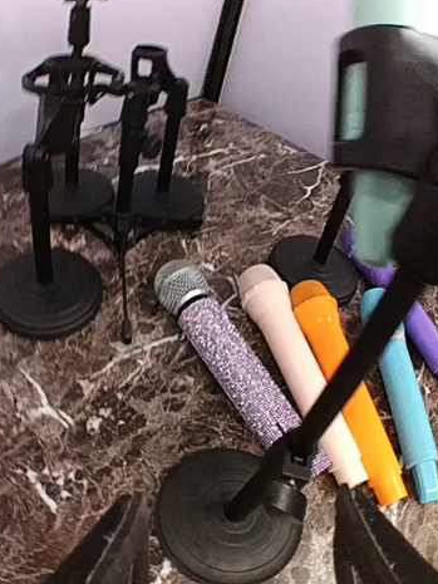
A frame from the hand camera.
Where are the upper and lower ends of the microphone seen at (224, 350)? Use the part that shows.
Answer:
(165, 264) and (284, 435)
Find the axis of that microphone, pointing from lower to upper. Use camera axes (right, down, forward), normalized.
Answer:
(-0.53, -0.72, 0.45)
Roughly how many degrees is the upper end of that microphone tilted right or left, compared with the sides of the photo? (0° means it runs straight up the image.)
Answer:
35 deg left.
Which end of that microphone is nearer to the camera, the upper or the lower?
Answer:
Lower.
